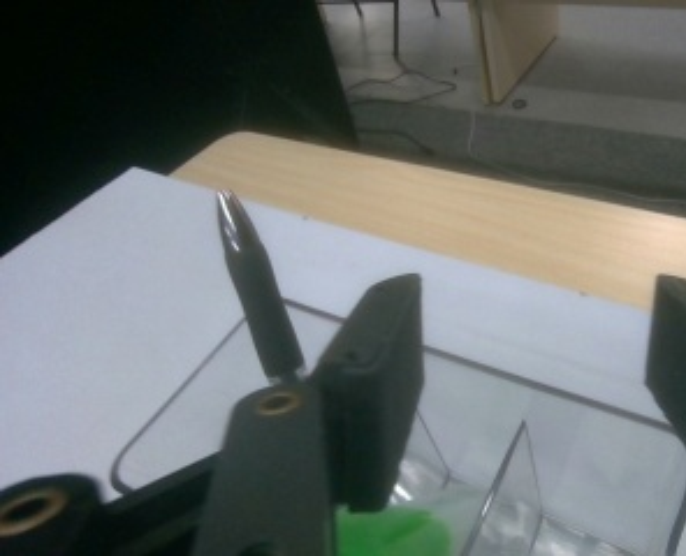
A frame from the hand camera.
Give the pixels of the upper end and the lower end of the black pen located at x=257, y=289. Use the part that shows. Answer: x=223, y=191 and x=289, y=383
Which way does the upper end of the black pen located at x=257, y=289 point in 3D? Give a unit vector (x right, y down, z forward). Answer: x=-0.27, y=-0.94, z=-0.20
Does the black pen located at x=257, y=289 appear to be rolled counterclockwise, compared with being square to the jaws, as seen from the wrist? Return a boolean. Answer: True
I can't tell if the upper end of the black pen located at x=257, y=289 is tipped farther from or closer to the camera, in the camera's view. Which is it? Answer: Closer
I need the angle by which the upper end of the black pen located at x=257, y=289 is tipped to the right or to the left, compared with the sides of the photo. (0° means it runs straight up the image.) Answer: 19° left
